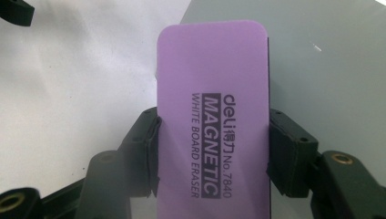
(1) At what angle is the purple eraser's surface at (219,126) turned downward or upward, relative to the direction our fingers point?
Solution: up by 19°
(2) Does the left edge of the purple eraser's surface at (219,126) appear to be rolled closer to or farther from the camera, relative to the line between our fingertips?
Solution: farther
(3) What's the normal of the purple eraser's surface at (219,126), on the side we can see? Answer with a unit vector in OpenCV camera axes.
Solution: x=-0.14, y=-0.02, z=-0.99
